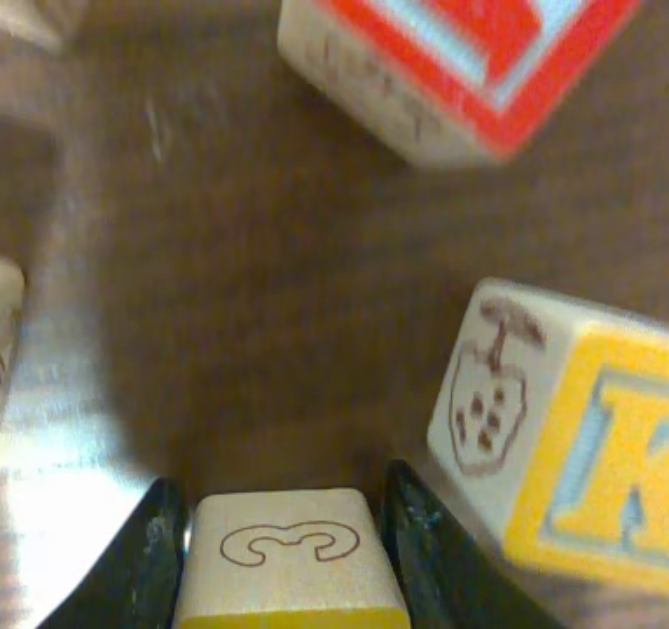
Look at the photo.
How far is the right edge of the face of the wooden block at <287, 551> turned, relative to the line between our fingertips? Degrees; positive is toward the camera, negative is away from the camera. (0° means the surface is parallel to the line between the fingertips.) 1
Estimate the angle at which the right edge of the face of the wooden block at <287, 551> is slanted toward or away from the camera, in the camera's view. 0 deg
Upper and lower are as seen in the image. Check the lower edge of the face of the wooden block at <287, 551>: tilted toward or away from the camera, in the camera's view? toward the camera
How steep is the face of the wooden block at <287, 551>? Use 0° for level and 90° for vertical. 88 deg
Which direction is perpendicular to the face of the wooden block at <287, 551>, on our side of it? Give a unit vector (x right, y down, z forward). [0.01, -0.98, -0.18]
